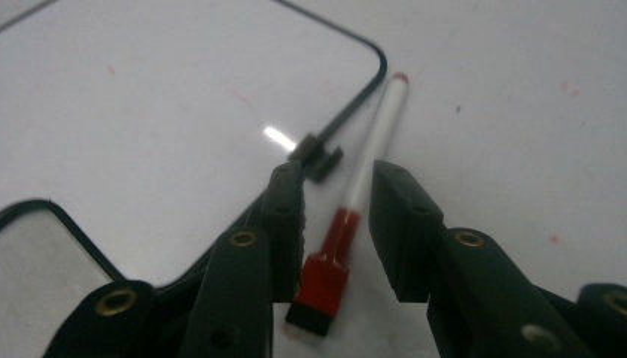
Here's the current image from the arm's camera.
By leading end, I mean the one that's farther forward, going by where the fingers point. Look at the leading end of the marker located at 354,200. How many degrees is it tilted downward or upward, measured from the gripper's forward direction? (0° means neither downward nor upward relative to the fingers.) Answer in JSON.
{"direction": "up", "degrees": 44}

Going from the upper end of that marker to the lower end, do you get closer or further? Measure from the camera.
Closer.

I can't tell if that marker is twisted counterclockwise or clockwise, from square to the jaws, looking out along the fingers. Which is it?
CW.

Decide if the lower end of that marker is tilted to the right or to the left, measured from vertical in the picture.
Left.

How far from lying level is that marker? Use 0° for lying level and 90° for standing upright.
2 deg.

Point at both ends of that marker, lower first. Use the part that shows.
305,329 and 401,73

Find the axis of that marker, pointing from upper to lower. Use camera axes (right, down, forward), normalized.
x=-0.37, y=0.81, z=-0.45

